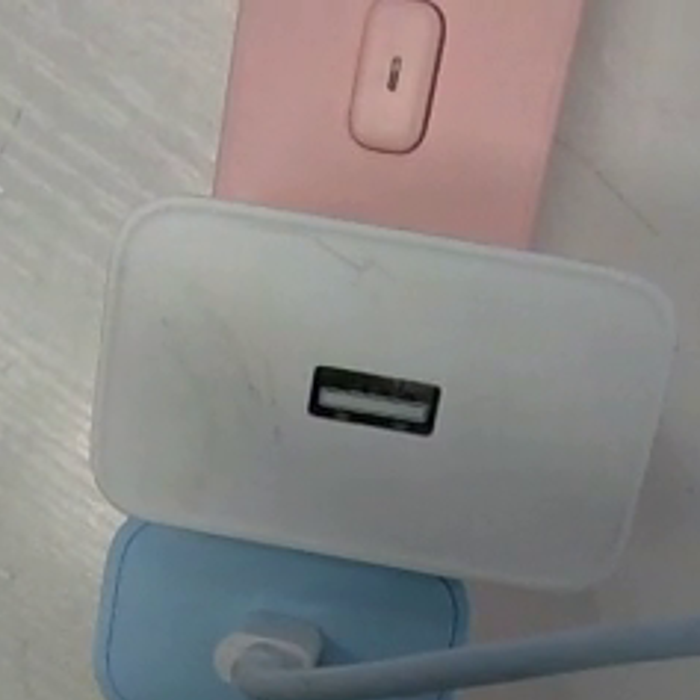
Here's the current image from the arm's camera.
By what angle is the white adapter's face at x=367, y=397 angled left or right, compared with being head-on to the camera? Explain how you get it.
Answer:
Normal (right, down, forward): x=-0.04, y=0.06, z=-1.00
Result: left by 1 degree
